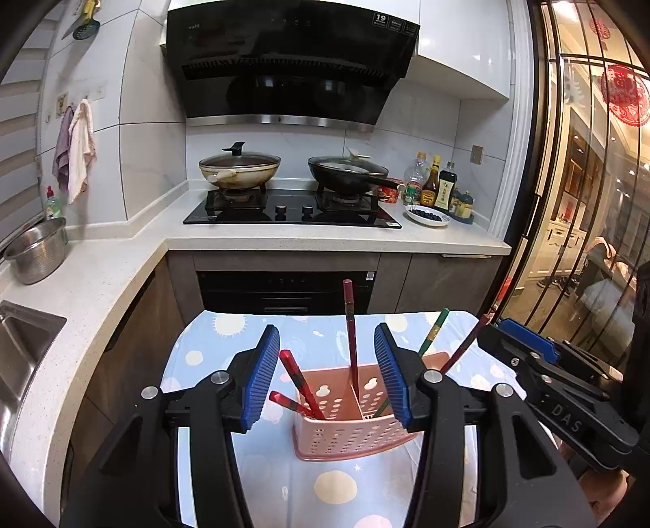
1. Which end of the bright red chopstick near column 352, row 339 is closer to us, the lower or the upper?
Upper.
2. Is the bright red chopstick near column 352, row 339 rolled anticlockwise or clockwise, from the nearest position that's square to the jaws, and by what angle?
7° anticlockwise.
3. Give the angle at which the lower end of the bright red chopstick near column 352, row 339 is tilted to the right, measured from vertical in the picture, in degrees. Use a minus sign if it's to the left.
5
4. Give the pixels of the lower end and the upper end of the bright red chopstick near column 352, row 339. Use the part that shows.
column 356, row 399 and column 346, row 279
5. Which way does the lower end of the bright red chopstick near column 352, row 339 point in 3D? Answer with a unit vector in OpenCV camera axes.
x=0.11, y=0.96, z=0.25
